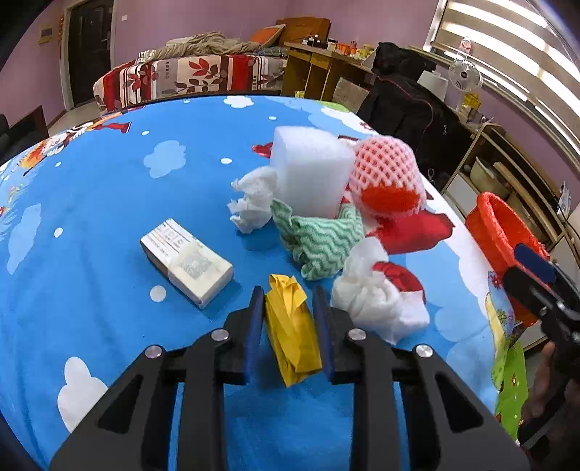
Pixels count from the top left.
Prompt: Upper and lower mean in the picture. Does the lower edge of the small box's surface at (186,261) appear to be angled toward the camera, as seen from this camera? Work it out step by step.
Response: Normal (right, down, forward): [0.18, -0.62, -0.76]
Result: Yes

